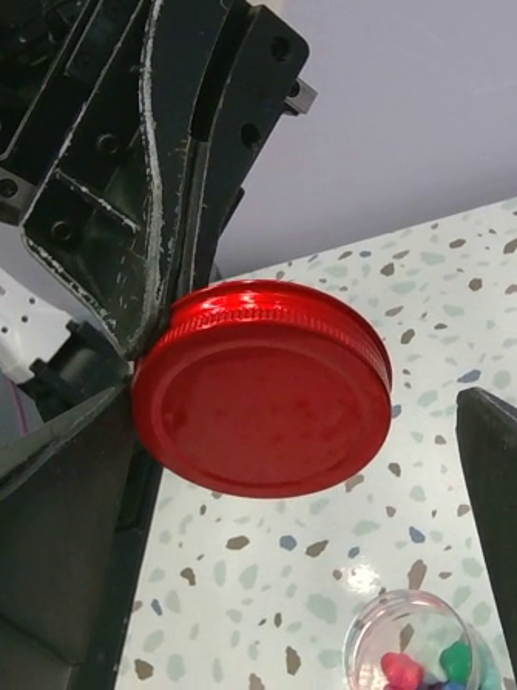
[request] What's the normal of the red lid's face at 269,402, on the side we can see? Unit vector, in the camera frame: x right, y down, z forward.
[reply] [-0.06, 0.64, -0.77]
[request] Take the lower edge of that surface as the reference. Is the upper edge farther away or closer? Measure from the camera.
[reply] closer
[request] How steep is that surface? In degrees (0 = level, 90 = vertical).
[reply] 86 degrees
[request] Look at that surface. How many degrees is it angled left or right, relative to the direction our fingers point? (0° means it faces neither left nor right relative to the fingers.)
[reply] 0 degrees
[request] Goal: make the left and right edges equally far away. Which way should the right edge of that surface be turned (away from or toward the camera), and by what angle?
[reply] turn it away from the camera by 4 degrees
